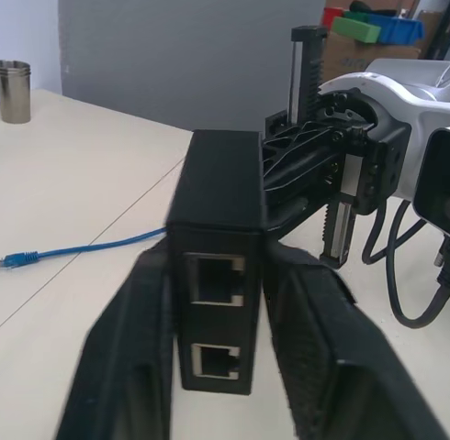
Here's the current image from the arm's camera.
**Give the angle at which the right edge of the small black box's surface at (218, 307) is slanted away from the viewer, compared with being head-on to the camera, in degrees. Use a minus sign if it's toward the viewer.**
-2

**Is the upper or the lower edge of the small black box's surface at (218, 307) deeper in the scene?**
The lower edge.

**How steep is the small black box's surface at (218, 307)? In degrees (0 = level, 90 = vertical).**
86°.

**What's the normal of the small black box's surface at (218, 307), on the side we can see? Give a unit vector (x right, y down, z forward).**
(-0.01, 0.48, -0.88)

